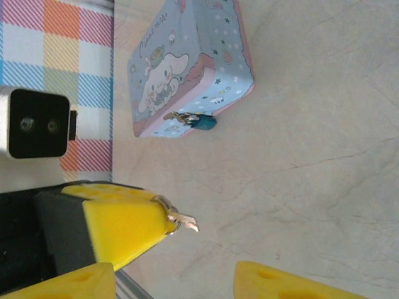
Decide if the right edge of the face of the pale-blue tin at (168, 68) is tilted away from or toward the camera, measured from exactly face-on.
Toward
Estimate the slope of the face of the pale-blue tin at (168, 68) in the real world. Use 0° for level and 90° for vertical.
1°
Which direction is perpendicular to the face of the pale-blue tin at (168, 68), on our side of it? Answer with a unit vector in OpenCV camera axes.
x=-0.80, y=-0.02, z=-0.60
